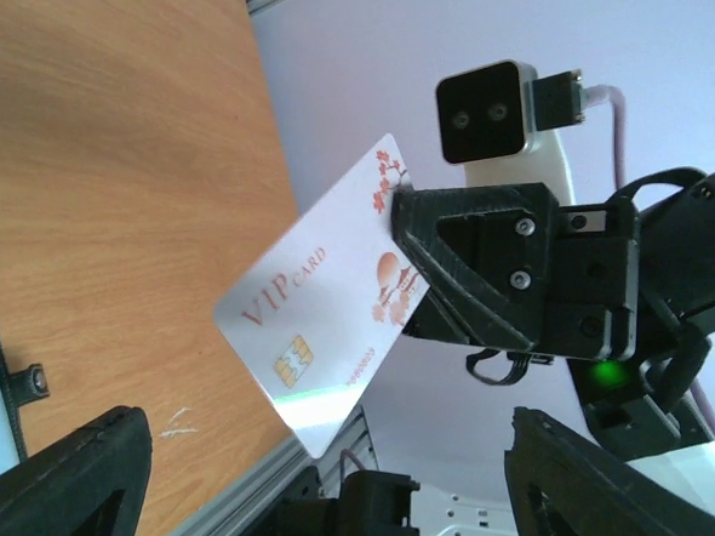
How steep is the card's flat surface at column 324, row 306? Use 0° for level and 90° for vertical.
21 degrees.
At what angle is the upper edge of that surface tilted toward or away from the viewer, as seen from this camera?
Away by 1 degree.
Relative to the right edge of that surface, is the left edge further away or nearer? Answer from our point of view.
Nearer.
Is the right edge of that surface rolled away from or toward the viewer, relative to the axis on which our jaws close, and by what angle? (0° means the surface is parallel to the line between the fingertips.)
Away by 49 degrees.
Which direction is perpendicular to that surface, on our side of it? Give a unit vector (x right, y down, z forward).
x=0.79, y=-0.06, z=-0.61
